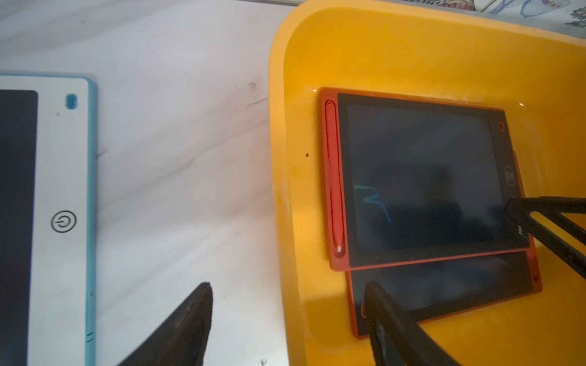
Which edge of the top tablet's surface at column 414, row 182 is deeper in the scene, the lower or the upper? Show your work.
Normal (right, down, forward): (0.27, -0.12, -0.96)
Result: Upper.
